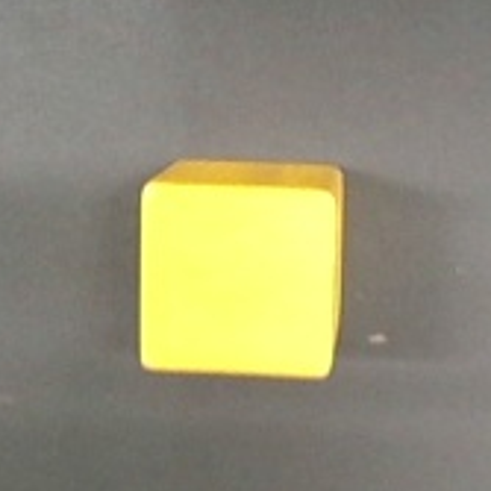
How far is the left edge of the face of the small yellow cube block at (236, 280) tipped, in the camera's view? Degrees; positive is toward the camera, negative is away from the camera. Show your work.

Normal (right, down, forward): x=-0.05, y=0.17, z=-0.98
Result: -4

